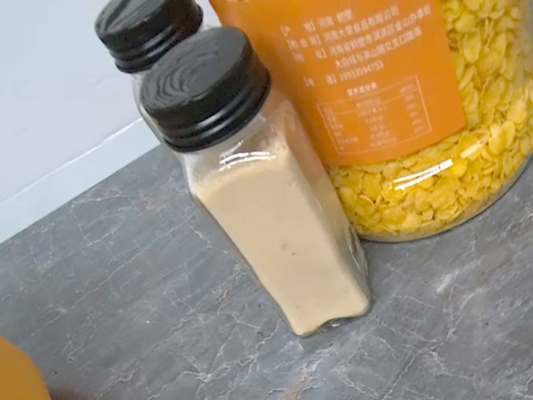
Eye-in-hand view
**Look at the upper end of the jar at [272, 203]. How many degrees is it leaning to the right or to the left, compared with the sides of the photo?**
33° left.

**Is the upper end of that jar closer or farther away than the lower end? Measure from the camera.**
Closer.

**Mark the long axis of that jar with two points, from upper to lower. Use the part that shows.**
[171, 49] and [351, 323]

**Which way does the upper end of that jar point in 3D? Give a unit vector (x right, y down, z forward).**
(-0.52, -0.73, -0.44)

